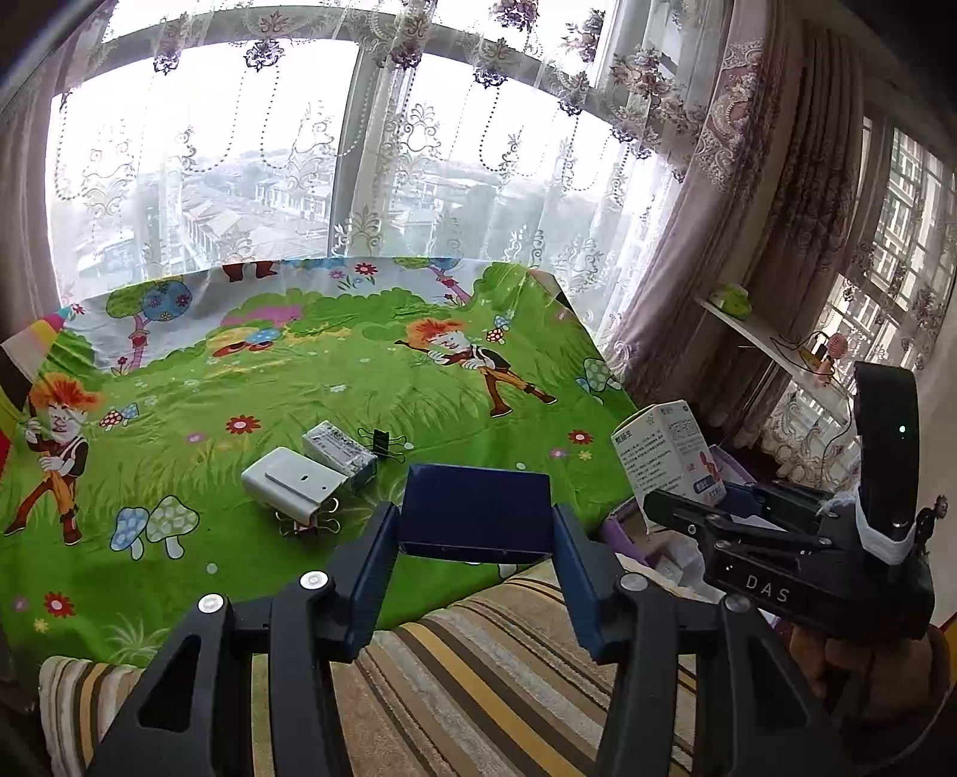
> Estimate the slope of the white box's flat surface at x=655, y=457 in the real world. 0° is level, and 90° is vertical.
85 deg
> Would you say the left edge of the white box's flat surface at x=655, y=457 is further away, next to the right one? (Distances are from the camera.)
yes
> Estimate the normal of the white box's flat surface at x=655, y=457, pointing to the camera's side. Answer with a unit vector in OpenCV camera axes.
[-0.82, 0.06, -0.57]
